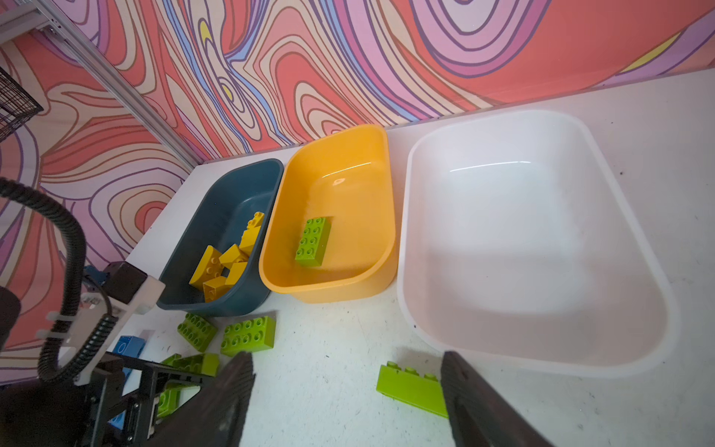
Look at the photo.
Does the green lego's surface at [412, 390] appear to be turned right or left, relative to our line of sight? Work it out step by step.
Normal (right, down, forward): [-0.35, -0.58, -0.74]
Result: left
